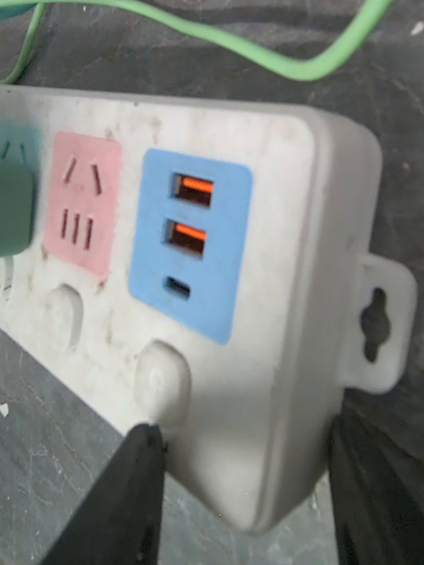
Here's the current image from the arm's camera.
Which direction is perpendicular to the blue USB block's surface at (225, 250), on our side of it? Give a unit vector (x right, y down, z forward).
x=-0.66, y=0.10, z=-0.74
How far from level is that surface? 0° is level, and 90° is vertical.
1°
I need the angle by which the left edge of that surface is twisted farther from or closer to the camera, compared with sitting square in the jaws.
farther from the camera by 38°
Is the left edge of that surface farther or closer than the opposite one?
farther
